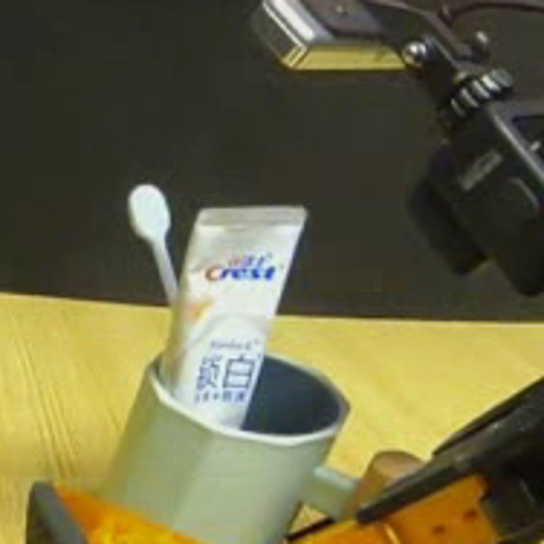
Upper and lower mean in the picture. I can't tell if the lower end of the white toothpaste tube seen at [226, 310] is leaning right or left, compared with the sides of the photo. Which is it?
Left
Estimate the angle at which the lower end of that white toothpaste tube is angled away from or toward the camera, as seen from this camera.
Away by 22 deg
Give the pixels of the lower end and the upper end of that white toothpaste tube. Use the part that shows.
[200, 420] and [246, 199]
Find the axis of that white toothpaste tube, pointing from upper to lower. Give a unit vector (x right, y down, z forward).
x=-0.16, y=0.93, z=0.32
